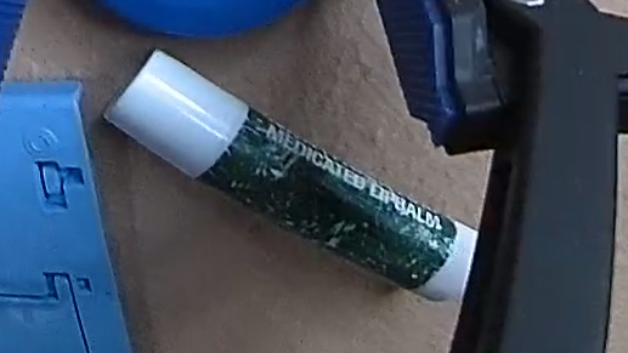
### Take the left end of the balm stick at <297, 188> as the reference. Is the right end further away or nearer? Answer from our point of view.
further away

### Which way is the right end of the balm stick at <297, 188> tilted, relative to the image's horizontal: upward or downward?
downward

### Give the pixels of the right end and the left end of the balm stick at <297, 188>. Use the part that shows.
<476, 275> and <127, 82>

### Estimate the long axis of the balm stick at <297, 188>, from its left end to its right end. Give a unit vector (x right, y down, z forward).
(0.80, 0.51, 0.31)

